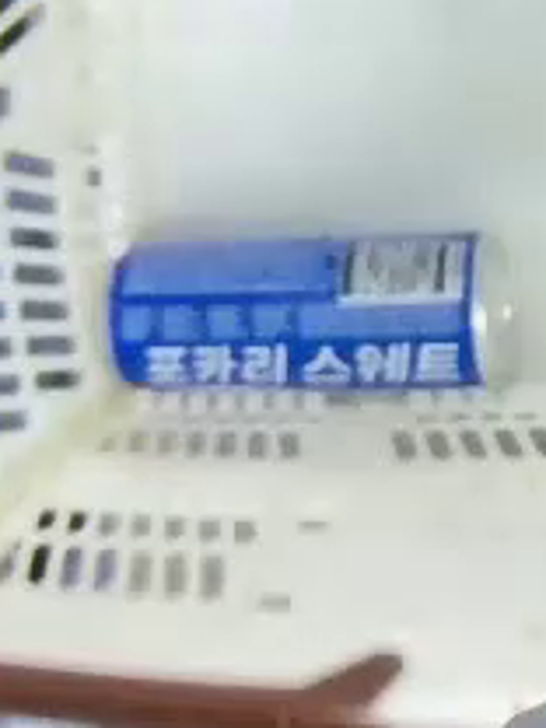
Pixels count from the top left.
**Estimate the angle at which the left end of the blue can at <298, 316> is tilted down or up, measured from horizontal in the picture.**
2 deg down.

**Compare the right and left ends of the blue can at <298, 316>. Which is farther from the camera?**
Left.

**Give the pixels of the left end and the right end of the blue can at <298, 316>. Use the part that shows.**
<111, 323> and <485, 307>

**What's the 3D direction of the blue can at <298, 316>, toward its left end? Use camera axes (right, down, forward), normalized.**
x=-0.94, y=0.04, z=0.33

